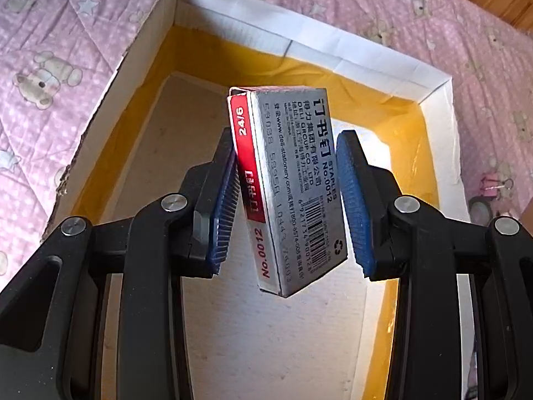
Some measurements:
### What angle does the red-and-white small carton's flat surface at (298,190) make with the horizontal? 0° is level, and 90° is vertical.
29 deg

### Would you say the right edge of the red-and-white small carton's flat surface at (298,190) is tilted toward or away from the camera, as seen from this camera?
away

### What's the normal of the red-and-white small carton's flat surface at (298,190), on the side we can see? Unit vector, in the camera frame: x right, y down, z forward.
x=0.61, y=0.10, z=-0.79

